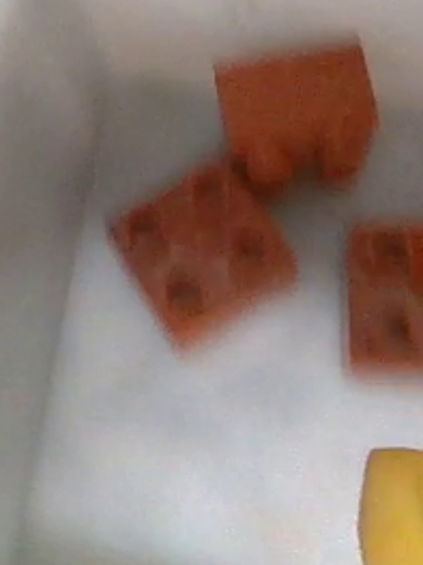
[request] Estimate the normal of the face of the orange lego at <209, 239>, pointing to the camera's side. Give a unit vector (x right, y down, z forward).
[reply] x=0.00, y=-0.19, z=-0.98
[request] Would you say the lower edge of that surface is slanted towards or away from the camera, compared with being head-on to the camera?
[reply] Towards
